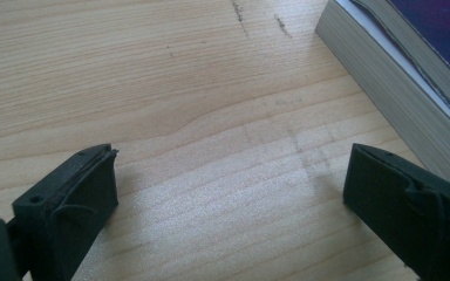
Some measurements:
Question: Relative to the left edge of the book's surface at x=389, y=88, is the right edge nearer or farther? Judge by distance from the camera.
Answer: Nearer.

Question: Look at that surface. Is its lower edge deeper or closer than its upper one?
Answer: Deeper.

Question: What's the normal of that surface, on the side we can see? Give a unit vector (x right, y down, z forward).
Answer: x=-0.92, y=0.29, z=-0.27

